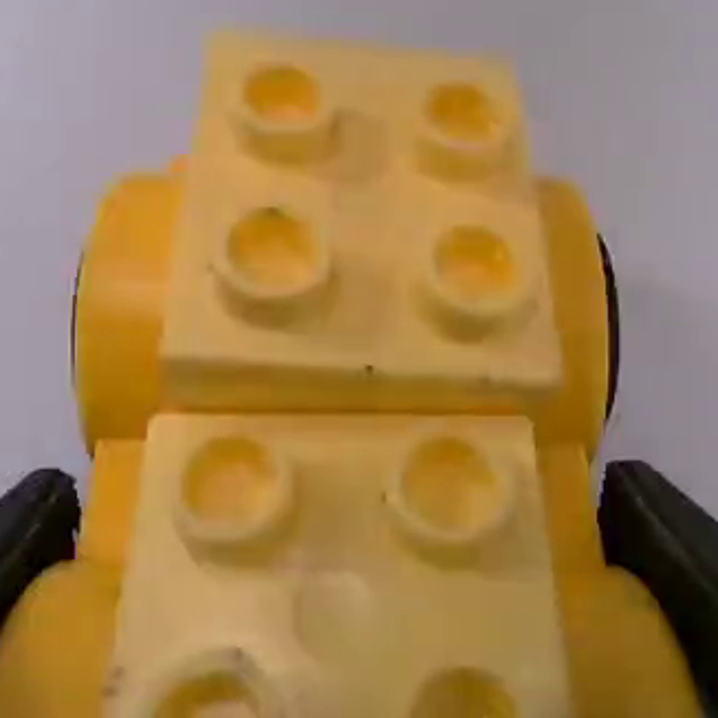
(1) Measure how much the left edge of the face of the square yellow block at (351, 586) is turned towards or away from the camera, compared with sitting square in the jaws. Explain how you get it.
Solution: Normal (right, down, forward): x=0.05, y=-0.48, z=-0.88
Line between the fingertips: x=1.00, y=-0.01, z=0.00
Result: 3 deg towards
